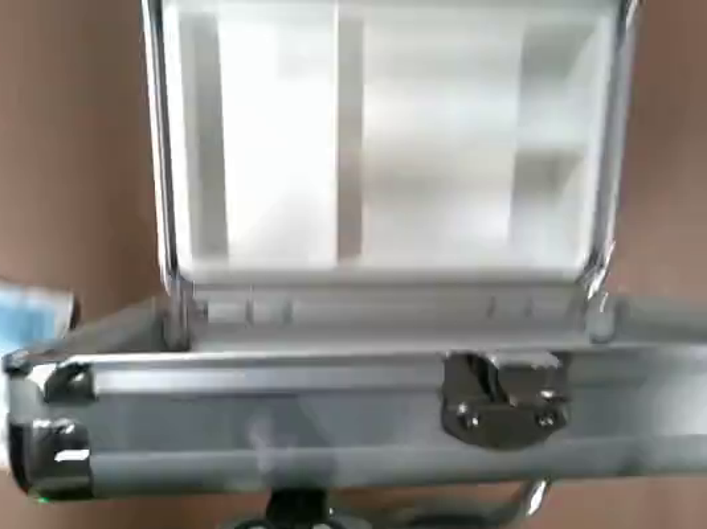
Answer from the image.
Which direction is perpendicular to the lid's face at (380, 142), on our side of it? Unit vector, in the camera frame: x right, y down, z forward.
(0.06, 0.10, -0.99)
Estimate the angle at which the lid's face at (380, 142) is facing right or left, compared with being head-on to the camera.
6 degrees right
